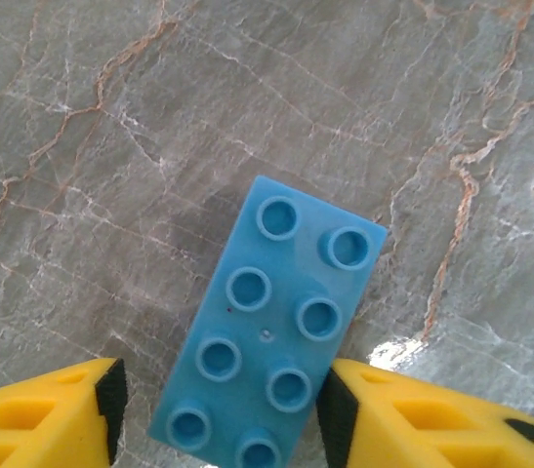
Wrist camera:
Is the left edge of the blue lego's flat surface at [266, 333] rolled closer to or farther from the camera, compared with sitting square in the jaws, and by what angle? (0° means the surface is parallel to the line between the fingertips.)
0°
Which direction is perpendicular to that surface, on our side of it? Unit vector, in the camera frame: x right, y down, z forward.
x=0.11, y=0.00, z=-0.99
